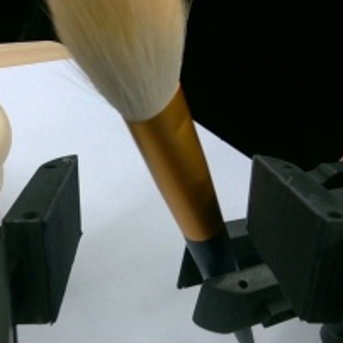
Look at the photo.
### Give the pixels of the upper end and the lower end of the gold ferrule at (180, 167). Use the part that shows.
(153, 97) and (207, 239)

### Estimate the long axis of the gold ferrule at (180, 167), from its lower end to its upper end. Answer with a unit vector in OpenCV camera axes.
x=-0.27, y=-0.67, z=-0.69

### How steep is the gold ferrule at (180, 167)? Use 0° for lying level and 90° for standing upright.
50 deg.

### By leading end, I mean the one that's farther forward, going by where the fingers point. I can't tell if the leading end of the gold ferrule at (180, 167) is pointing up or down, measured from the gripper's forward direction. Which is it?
Down.

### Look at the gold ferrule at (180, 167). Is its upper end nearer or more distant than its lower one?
Nearer.

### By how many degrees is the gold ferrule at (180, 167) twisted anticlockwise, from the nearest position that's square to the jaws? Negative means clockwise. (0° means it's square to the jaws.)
21

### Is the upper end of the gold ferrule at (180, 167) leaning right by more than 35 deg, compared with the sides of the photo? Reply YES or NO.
NO

